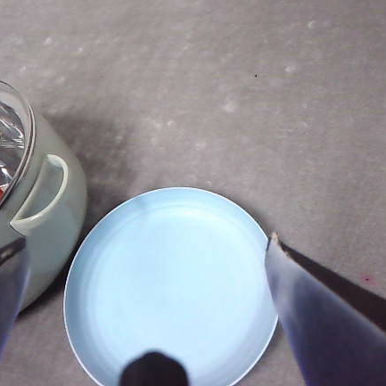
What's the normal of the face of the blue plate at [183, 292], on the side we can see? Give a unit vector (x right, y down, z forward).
(-0.21, -0.49, -0.84)
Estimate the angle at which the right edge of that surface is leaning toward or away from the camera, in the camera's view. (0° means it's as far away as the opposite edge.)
Toward the camera by 14 degrees.
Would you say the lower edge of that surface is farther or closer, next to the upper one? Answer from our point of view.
Closer.
